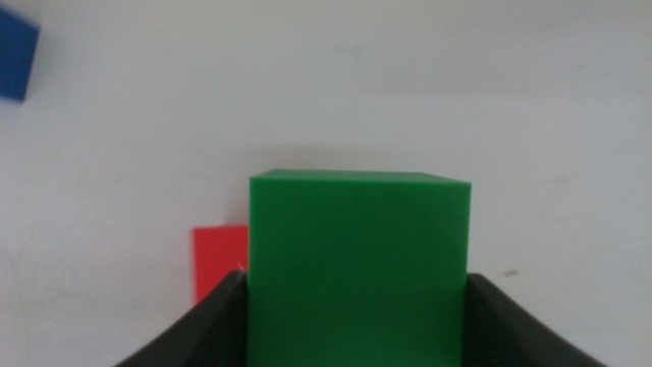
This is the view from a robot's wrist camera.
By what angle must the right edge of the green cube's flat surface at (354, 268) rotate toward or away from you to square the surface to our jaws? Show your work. Normal (right, down, forward): (-0.01, -0.08, -1.00)
Line between the fingertips: (1.00, 0.01, 0.00)
Result: 0°.
